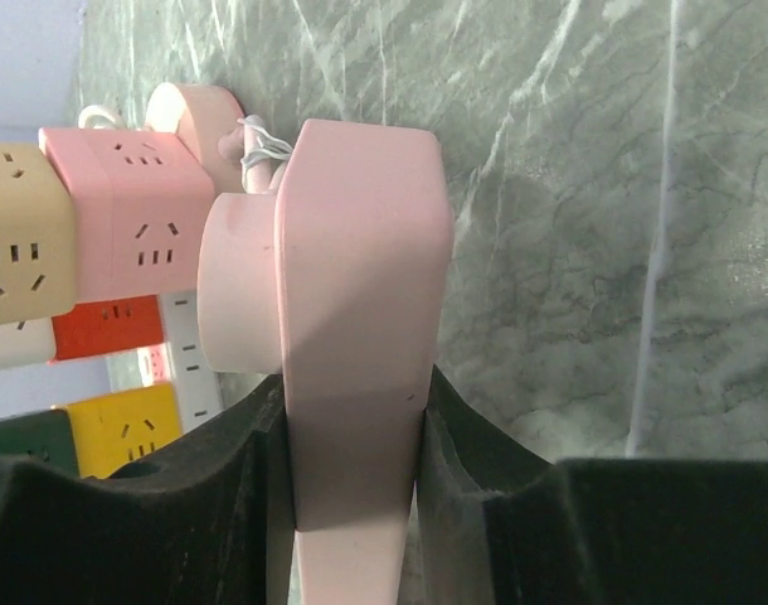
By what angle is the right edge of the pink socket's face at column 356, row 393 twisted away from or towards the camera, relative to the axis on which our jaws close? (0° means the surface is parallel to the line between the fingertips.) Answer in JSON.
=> {"direction": "away", "degrees": 1}
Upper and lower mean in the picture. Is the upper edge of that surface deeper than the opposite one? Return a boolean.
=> false
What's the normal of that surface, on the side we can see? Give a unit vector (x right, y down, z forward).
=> x=0.01, y=0.59, z=-0.81
